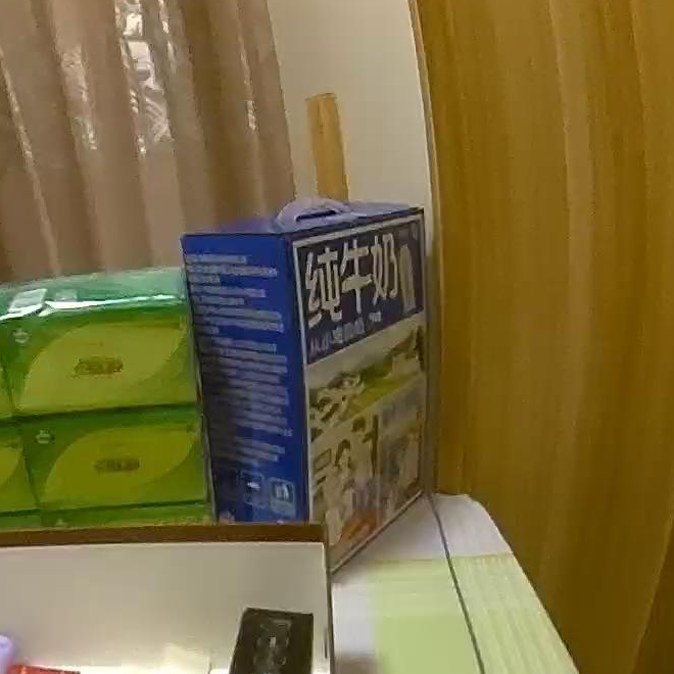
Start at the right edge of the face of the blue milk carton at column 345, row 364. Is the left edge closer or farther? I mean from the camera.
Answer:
closer
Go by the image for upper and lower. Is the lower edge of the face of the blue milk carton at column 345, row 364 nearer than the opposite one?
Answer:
no
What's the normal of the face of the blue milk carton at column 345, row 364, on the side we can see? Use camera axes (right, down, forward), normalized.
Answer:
(0.86, 0.11, -0.49)
